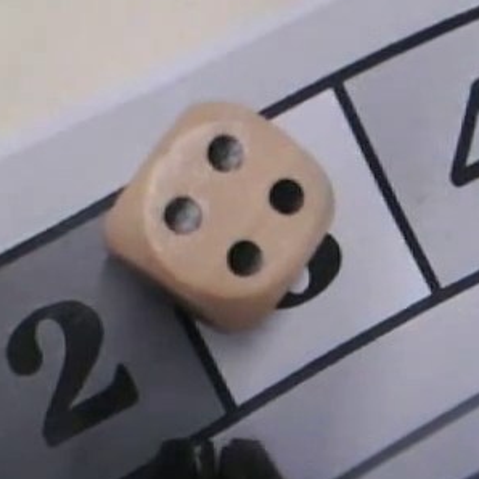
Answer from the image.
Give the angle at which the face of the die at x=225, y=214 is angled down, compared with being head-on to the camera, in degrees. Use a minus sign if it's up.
-11
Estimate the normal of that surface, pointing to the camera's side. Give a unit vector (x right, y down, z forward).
x=0.09, y=-0.16, z=-0.98
